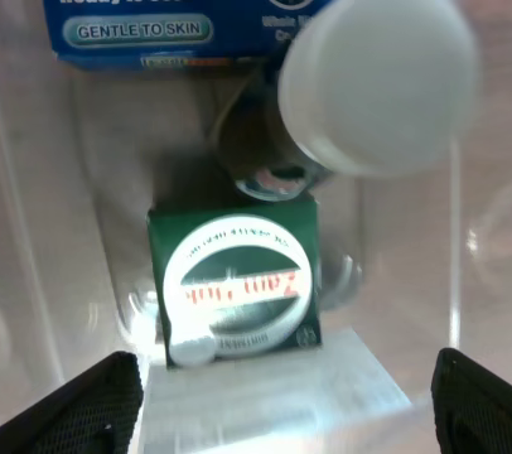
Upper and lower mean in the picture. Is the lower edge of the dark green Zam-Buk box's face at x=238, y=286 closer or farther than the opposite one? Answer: Farther.
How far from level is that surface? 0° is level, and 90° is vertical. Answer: 1 degree.
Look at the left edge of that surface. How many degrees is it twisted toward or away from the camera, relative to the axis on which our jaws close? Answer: Toward by 13 degrees.
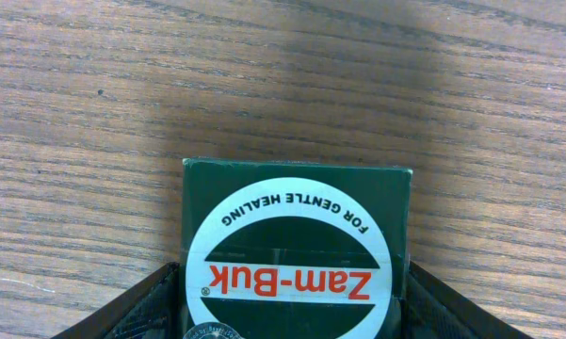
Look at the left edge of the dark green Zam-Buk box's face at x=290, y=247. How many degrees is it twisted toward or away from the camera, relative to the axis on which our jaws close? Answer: 0 degrees.
